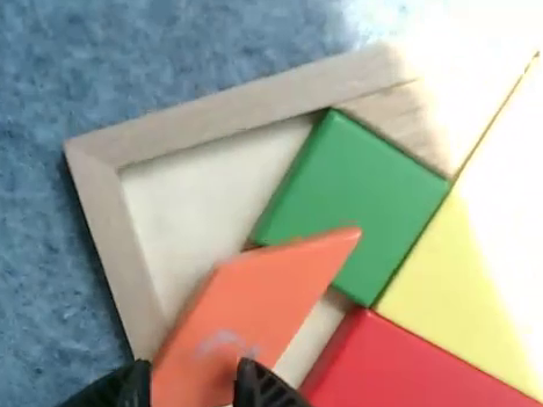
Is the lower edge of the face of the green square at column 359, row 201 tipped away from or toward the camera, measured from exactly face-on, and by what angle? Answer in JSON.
{"direction": "away", "degrees": 6}
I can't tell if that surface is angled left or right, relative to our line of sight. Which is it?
Right.
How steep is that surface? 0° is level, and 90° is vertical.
1 degree.
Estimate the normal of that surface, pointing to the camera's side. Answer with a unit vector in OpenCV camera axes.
(0.19, 0.09, -0.98)
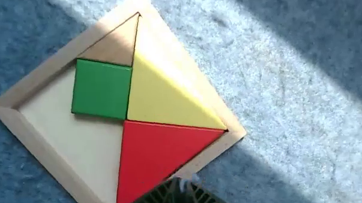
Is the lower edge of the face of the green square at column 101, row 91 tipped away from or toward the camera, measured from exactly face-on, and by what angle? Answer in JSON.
{"direction": "toward", "degrees": 3}
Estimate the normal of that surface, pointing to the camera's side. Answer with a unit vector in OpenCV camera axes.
(0.03, -0.02, -1.00)
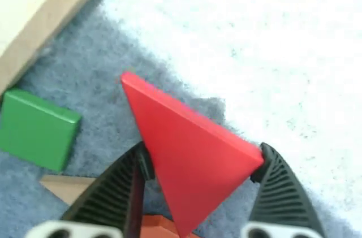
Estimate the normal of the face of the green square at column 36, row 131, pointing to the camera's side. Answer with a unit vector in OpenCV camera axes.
(-0.03, 0.46, -0.89)
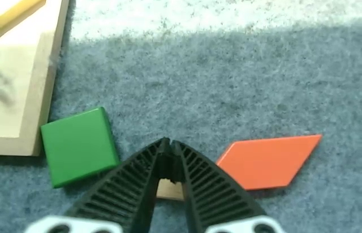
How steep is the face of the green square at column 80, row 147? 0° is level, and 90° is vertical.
1 degree.
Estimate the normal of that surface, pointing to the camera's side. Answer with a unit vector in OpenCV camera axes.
(-0.05, -0.19, -0.98)
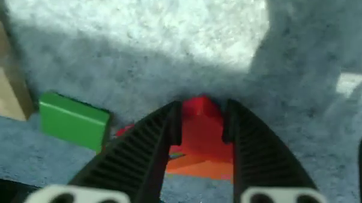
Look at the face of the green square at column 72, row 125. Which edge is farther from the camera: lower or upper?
The lower edge.
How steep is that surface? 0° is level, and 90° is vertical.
1 degree.
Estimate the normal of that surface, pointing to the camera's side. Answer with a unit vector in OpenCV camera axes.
(-0.20, 0.79, -0.59)
